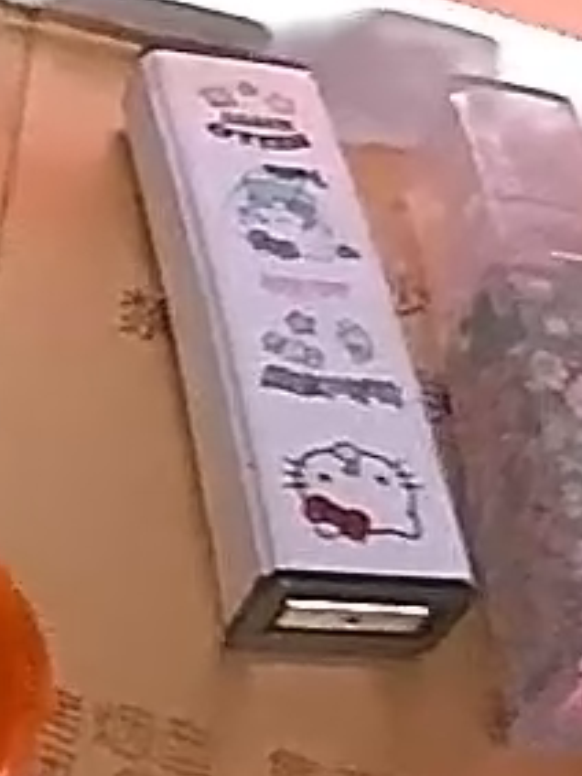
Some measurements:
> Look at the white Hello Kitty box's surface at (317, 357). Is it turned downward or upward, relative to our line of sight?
Up
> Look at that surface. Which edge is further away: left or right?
Right
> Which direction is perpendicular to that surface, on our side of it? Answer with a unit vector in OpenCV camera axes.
(0.35, -0.64, -0.69)
